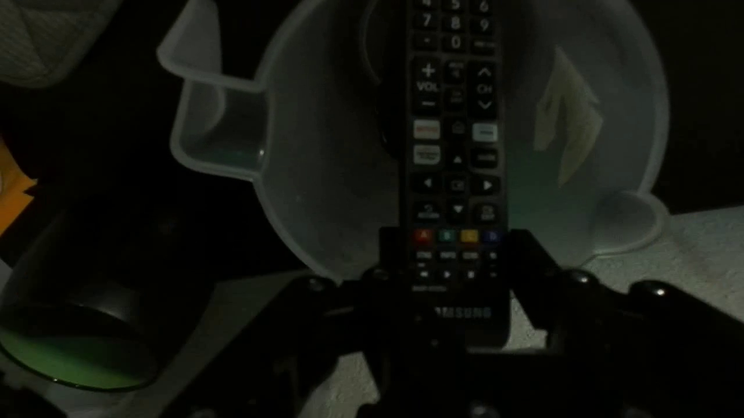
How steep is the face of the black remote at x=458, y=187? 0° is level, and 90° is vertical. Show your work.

Normal (right, down, forward): (0.13, -0.17, -0.98)
Up: (-0.03, 0.66, -0.75)
Result: 51 deg.

